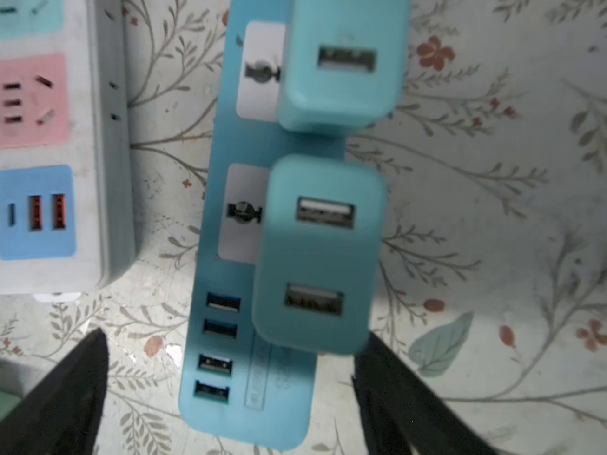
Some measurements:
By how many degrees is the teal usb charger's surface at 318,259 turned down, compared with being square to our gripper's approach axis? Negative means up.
-28
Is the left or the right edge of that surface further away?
Right.
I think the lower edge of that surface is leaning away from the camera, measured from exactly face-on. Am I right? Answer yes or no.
Yes.
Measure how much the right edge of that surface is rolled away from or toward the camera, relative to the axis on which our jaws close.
Toward by 8°.
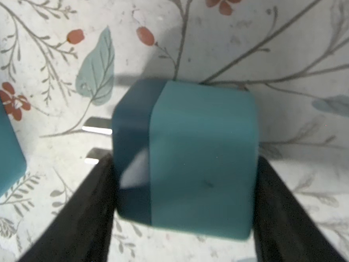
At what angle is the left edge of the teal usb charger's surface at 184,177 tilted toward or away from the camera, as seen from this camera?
Away by 13°.
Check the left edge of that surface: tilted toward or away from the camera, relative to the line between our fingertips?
Away.
